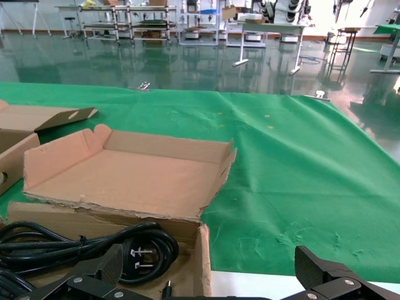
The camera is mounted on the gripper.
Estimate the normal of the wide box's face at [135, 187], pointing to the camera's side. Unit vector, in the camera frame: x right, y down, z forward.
x=0.04, y=-0.93, z=-0.36

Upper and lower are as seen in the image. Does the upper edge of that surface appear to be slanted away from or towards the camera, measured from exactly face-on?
Away

